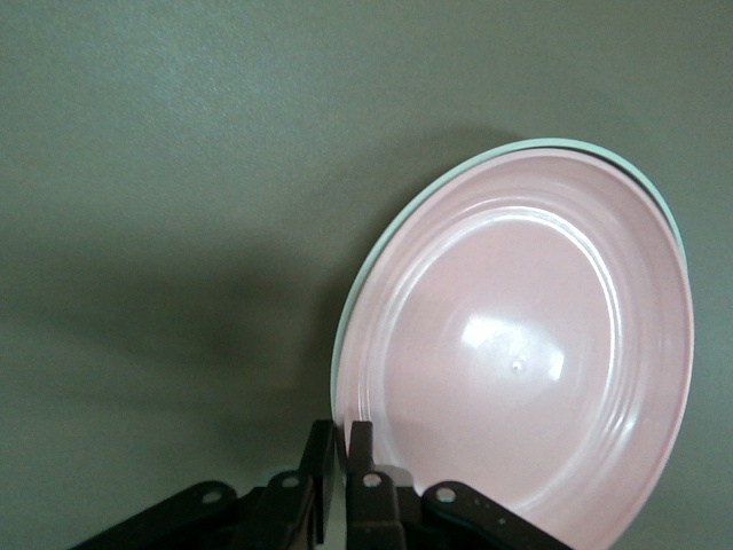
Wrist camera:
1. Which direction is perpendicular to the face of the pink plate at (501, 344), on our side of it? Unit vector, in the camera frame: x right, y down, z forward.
(0.30, 0.13, -0.94)
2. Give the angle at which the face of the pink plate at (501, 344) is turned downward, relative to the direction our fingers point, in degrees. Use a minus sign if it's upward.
4
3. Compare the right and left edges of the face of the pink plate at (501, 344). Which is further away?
Right.
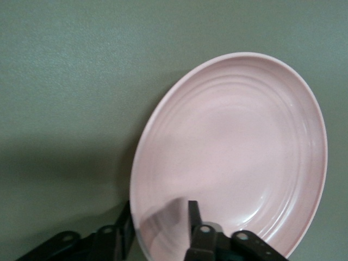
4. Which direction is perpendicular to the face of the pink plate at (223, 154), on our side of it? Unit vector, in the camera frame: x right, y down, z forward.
(0.40, 0.08, -0.91)
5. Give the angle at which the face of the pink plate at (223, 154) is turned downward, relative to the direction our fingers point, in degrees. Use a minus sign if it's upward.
1
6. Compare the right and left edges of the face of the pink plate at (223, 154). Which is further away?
Right.
